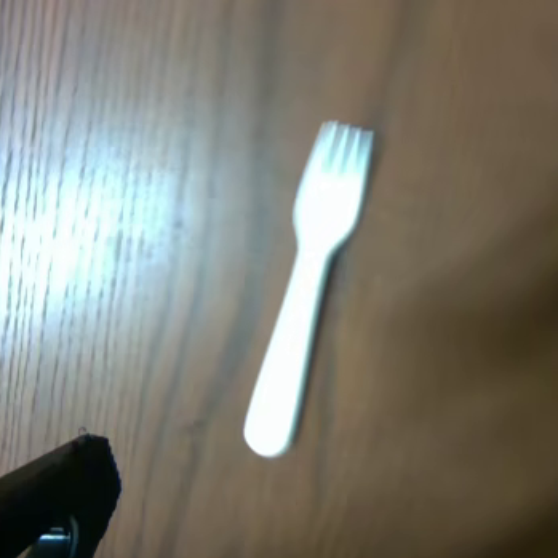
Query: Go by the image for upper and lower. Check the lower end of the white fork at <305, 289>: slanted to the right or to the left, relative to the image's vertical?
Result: Left
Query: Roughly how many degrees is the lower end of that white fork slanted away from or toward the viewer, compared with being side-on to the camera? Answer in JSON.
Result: {"direction": "away", "degrees": 11}
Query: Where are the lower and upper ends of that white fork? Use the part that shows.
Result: <262, 456> and <348, 125>
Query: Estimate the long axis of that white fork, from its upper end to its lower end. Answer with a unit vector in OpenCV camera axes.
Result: x=-0.24, y=0.96, z=0.16
